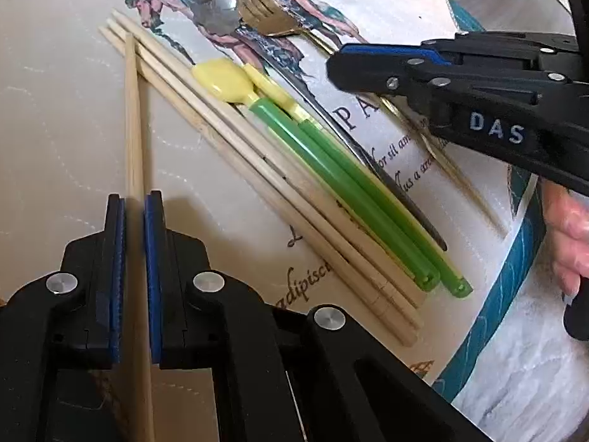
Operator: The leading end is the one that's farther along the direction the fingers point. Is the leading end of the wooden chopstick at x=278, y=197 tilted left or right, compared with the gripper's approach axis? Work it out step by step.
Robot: Ends: upper x=133, y=53; lower x=414, y=342
Axis, lower to upper (right, down, forward): [-0.70, -0.72, 0.03]
Fingers: [-0.37, -0.51, 0.77]
Result: Left
